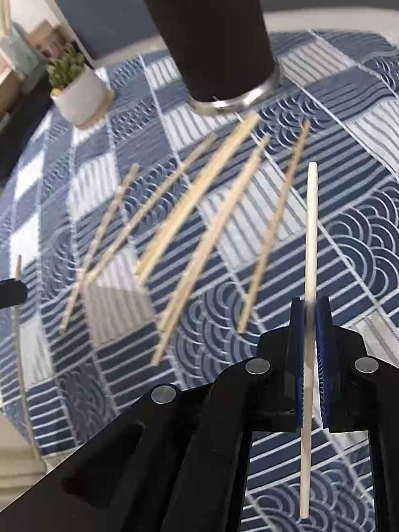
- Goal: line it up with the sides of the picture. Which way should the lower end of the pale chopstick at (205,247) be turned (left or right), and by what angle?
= Turn it right by 27°.
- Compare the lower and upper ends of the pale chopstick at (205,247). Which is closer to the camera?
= Lower.
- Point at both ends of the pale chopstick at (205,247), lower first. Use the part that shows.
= (150,363) and (269,135)
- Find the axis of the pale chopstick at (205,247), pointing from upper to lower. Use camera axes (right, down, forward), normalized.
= (-0.46, 0.88, -0.11)
